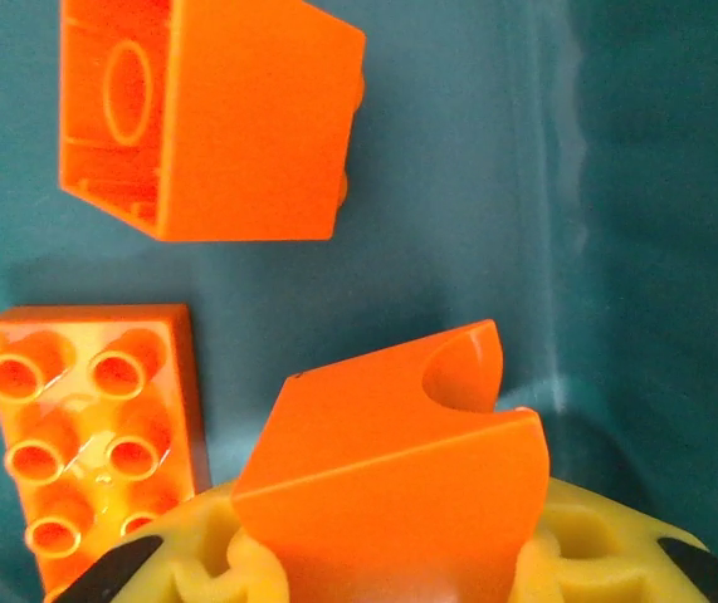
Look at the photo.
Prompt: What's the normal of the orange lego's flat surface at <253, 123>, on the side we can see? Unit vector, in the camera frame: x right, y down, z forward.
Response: (0.63, 0.36, -0.69)

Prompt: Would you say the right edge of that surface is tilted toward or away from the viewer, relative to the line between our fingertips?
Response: Away

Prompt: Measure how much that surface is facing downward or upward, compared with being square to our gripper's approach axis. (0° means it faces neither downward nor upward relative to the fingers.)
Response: Down by 3°

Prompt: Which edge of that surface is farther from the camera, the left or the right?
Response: Right

